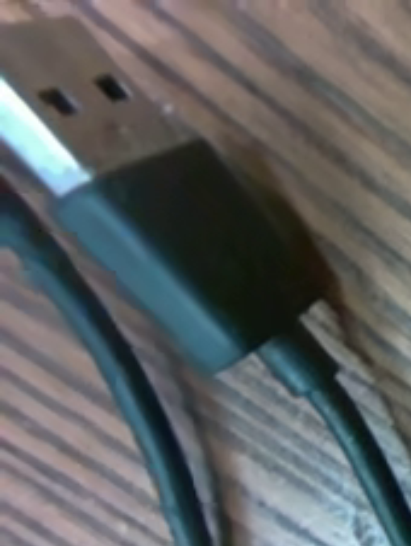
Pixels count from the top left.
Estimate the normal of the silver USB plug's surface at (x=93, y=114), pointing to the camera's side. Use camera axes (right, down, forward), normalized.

[0.40, -0.57, -0.71]

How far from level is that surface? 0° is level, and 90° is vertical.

73°.

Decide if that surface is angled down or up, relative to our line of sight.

Up.

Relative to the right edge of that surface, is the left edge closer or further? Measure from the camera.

Closer.

